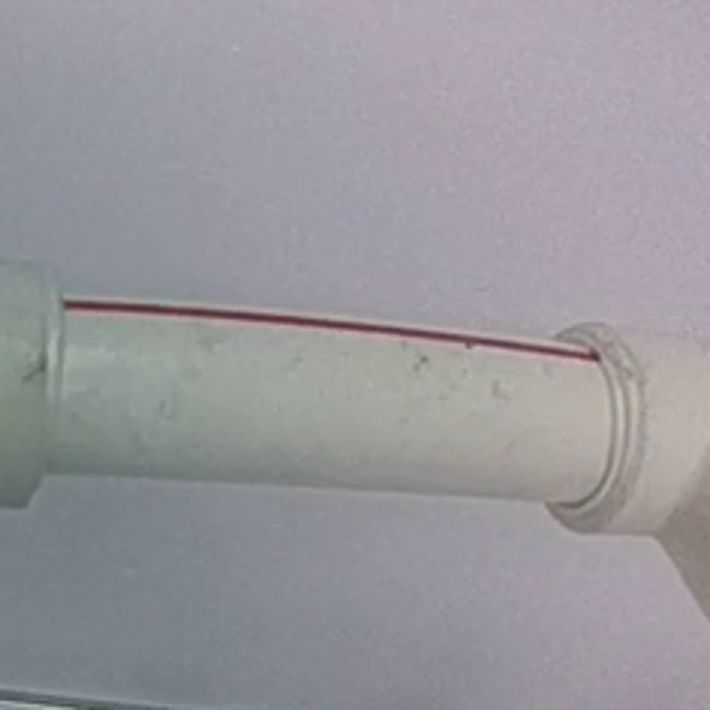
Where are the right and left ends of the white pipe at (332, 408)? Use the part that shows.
(612, 442) and (52, 387)
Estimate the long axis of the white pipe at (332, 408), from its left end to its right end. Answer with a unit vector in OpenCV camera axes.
[0.92, 0.09, 0.38]
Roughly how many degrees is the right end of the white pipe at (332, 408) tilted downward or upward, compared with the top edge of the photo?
6 degrees downward
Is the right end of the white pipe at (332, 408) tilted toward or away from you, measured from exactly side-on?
away from me
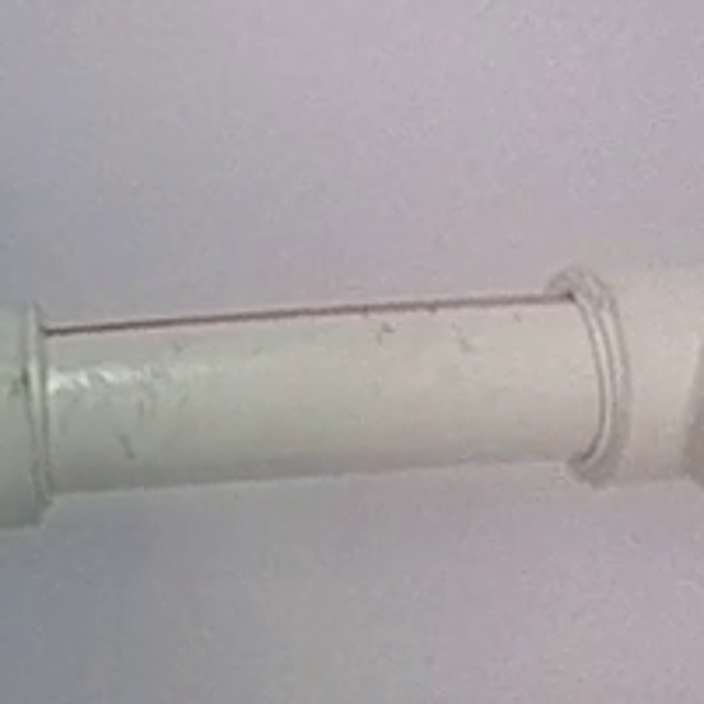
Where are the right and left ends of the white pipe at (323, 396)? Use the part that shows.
(602, 375) and (45, 421)
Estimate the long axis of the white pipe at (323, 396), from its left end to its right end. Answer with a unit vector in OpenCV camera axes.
[0.94, -0.09, 0.32]
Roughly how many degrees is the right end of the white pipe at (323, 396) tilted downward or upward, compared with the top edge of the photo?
5 degrees upward
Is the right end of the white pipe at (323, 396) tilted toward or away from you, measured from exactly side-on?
away from me
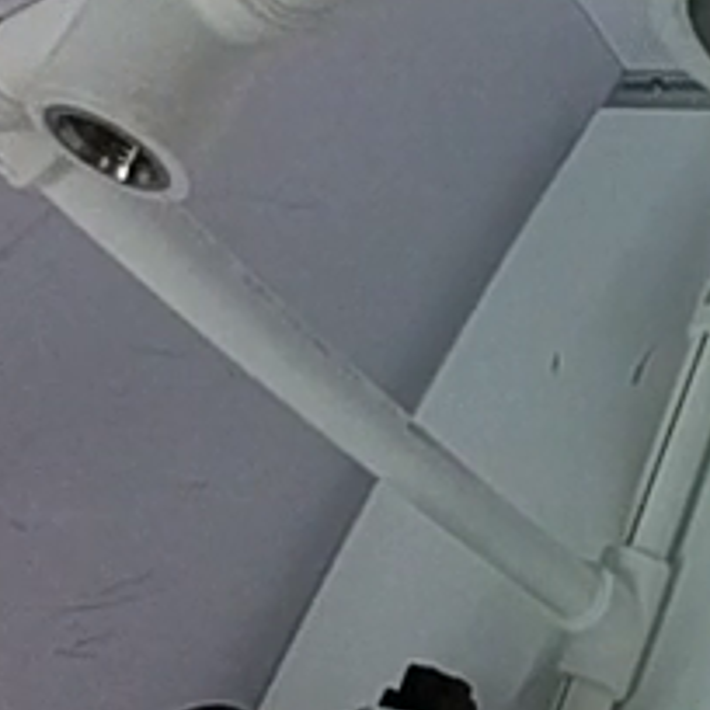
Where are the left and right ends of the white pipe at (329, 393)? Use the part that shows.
(67, 160) and (602, 612)
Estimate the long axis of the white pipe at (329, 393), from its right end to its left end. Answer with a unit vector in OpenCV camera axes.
[-0.59, -0.52, -0.61]
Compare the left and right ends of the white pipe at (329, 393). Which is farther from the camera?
the right end
